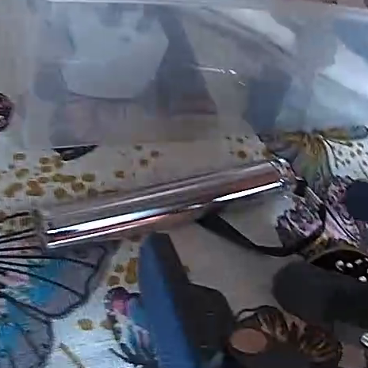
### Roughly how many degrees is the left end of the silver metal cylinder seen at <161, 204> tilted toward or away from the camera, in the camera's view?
toward by 31 deg

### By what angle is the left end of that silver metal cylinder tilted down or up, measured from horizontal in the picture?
down by 15 deg

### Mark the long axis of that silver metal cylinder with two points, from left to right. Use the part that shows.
<37, 234> and <284, 169>

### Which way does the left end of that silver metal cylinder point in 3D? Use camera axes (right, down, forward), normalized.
(-0.82, 0.20, -0.53)

